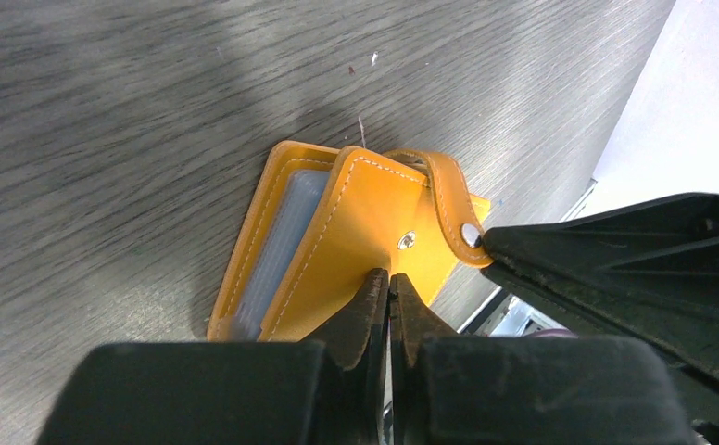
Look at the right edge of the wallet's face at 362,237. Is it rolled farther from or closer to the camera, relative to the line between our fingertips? farther
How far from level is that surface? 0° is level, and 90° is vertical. 3 deg
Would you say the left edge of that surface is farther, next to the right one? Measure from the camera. no
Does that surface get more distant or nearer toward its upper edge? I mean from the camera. nearer
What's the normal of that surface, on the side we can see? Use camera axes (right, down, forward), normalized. x=0.67, y=0.48, z=-0.57
